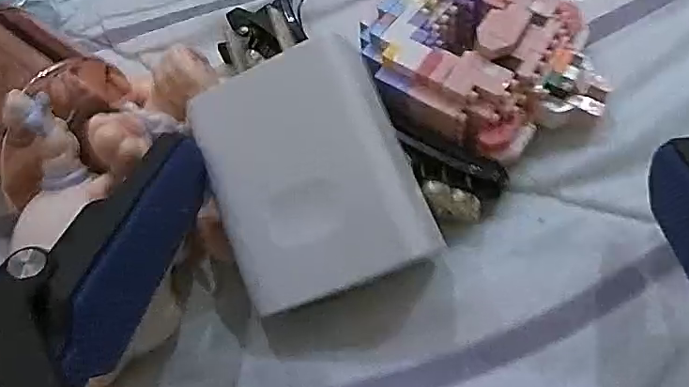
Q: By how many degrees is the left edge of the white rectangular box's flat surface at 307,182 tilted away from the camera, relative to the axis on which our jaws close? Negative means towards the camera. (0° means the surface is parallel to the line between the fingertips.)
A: 17
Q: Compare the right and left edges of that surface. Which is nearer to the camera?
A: Right
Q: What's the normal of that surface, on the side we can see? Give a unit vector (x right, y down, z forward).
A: (-0.40, -0.05, -0.91)
